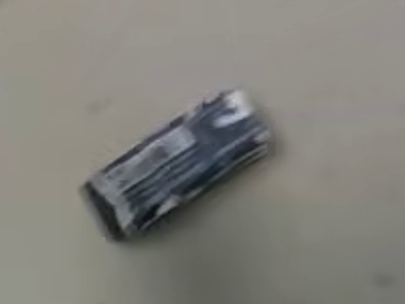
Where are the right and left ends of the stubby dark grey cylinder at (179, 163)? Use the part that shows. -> (260, 110) and (97, 217)
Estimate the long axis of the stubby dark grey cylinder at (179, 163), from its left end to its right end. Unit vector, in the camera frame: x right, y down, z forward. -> x=0.83, y=-0.55, z=0.10
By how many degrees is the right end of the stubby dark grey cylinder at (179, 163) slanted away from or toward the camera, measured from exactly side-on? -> Away from the camera by 4°
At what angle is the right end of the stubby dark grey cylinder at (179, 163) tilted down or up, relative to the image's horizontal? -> Up by 33°
